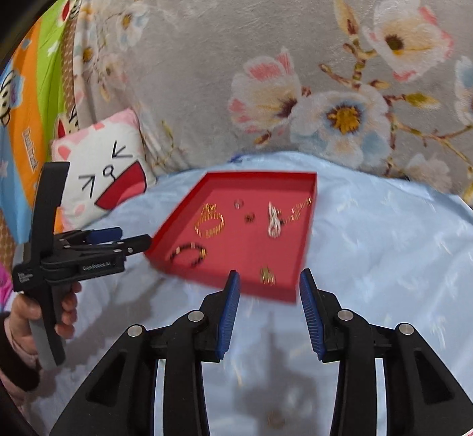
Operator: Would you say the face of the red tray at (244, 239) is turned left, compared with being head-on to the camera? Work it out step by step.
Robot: Normal (right, down, forward): [-0.23, -0.73, -0.64]
Result: yes
